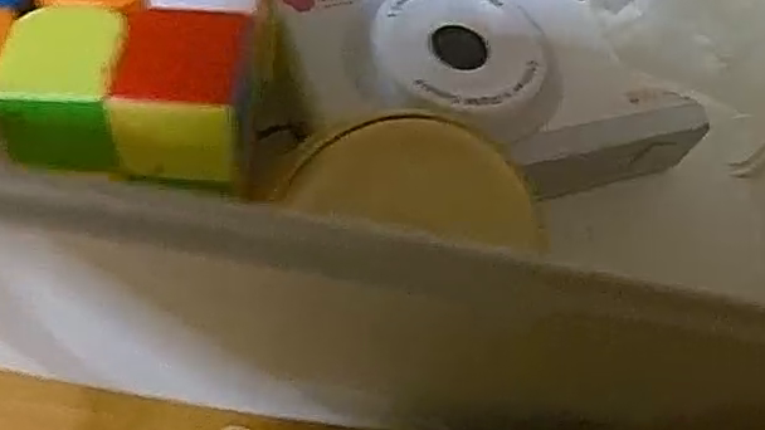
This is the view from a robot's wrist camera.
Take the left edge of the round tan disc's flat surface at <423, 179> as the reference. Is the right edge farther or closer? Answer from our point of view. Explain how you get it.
Normal (right, down, forward): x=0.27, y=-0.39, z=-0.88
Result: farther
